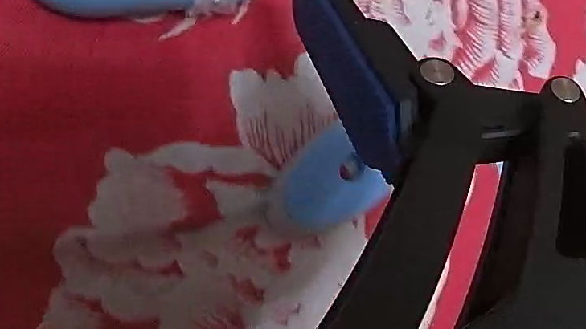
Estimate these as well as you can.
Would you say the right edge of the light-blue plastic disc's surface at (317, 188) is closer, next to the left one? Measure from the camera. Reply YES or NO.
NO
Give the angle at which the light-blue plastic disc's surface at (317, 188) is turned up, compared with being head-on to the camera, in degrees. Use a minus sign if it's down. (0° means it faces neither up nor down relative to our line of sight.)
3
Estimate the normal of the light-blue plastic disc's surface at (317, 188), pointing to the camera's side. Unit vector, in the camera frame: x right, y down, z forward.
(0.33, -0.09, -0.94)
